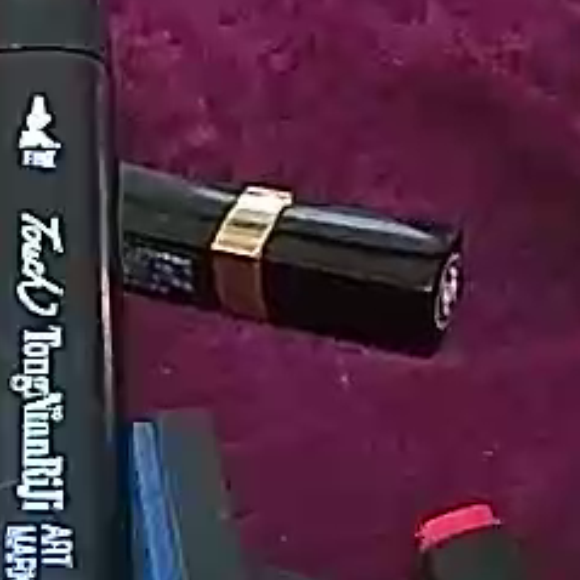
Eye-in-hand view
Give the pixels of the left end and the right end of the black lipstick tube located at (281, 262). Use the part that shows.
(106, 222) and (457, 302)
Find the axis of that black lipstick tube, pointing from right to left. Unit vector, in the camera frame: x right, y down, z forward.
x=-0.92, y=-0.22, z=0.33
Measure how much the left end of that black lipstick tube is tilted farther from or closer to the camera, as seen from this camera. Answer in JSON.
{"direction": "farther", "degrees": 20}
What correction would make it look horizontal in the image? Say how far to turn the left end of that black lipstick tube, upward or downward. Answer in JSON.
{"turn": "down", "degrees": 13}
